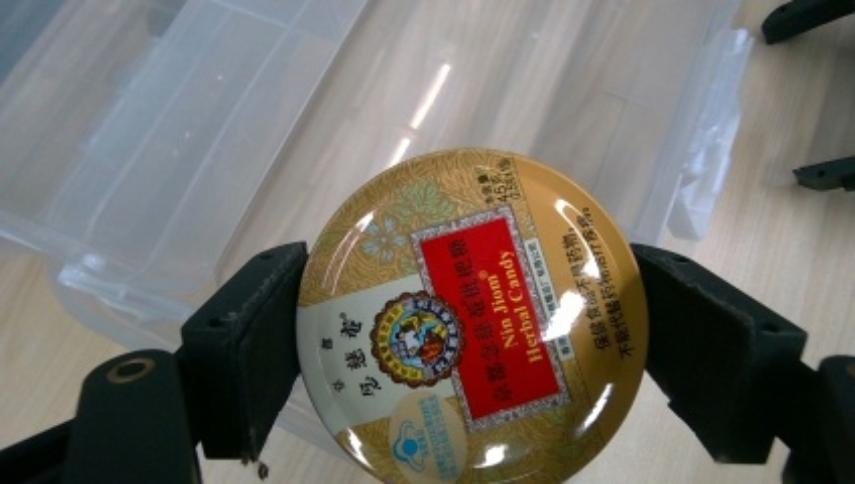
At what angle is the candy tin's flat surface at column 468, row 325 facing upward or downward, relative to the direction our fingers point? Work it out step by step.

Normal (right, down, forward): [0.00, -0.05, -1.00]
Fingers: [0.00, -0.30, 0.95]
Result: 20 deg up.

